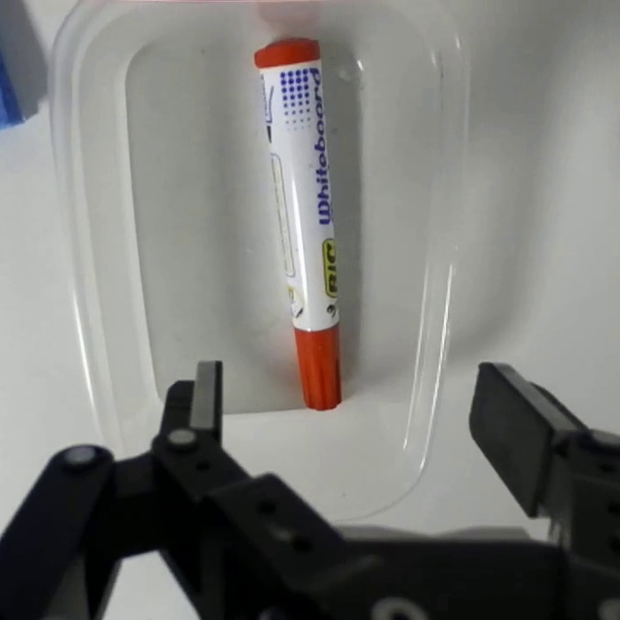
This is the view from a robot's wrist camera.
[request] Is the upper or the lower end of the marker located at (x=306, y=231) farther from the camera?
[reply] the lower end
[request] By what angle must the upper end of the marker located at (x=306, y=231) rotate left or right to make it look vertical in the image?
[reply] turn it right by 5 degrees
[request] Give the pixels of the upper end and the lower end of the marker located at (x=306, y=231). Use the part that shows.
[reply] (x=288, y=39) and (x=322, y=410)
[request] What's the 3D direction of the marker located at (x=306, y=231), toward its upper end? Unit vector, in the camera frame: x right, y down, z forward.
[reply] x=-0.09, y=-0.92, z=-0.38
